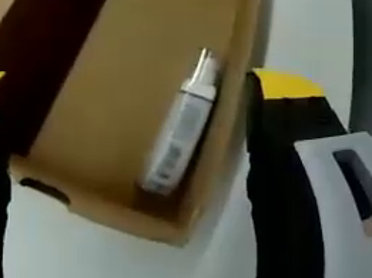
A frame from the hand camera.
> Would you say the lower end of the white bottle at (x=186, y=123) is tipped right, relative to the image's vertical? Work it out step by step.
Ends: lower (x=152, y=192); upper (x=214, y=51)
Result: No.
